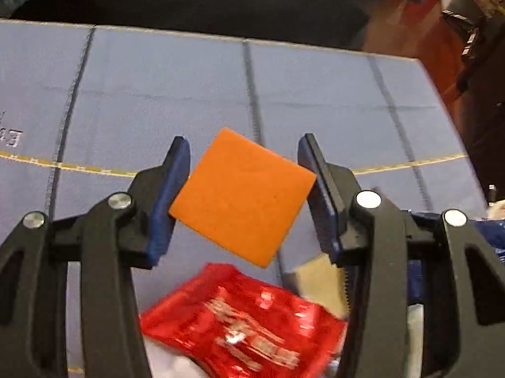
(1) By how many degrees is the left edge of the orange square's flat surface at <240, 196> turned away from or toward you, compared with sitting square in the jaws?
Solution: 1° toward.
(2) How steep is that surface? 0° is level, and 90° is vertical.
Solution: 14°.
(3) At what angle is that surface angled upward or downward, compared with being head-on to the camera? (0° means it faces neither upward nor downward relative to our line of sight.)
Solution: 8° up.
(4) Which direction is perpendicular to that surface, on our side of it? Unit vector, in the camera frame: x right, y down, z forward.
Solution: [0.06, -0.17, -0.98]
